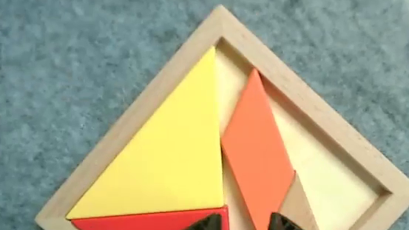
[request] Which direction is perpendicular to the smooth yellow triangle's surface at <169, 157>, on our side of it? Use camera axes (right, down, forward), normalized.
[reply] [-0.08, -0.05, -1.00]
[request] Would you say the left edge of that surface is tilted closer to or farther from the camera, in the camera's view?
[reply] Farther from the camera.
